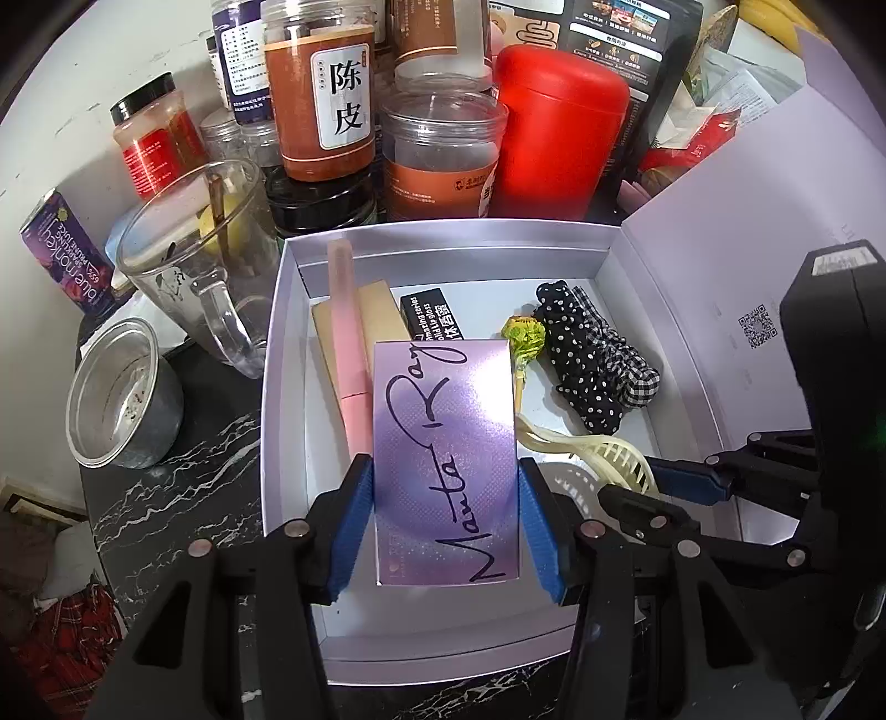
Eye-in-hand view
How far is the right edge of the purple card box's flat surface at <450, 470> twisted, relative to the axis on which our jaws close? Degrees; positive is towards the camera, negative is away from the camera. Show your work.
Normal (right, down, forward): (0.05, -0.26, -0.96)
Line between the fingertips: (1.00, 0.01, 0.02)
Result: -2

